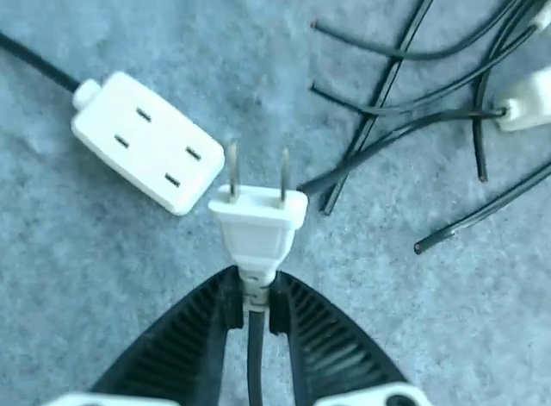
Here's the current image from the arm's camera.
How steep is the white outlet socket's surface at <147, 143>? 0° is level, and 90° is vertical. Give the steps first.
Normal (right, down, forward): x=0.12, y=-0.06, z=-0.99
Up: x=0.18, y=-0.06, z=-0.98
Result: 4°
